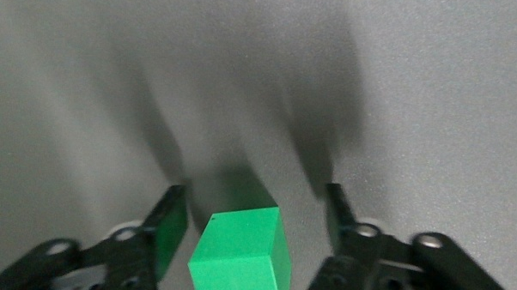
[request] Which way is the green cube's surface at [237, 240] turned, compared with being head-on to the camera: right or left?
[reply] left
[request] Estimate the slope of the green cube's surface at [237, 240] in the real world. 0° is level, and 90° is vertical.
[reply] 90 deg
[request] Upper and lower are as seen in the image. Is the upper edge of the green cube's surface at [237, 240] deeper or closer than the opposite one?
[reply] deeper
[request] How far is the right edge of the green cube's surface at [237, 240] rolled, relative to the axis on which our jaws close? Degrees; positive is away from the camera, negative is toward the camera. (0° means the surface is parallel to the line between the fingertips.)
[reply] -8
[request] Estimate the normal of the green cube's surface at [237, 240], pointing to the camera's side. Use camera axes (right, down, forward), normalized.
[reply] [-0.18, -0.92, -0.34]
